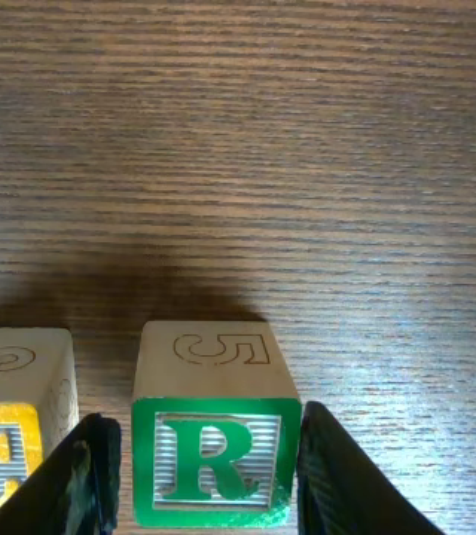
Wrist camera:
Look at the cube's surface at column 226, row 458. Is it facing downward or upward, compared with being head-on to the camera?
downward
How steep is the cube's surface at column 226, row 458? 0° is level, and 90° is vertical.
4°
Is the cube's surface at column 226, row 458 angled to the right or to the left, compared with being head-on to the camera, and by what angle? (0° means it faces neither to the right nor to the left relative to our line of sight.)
4° to the right
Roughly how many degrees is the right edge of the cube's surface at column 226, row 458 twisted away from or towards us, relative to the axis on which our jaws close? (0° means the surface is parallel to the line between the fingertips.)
0°
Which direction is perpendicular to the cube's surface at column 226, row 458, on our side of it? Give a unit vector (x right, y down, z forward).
[0.09, 0.25, -0.96]
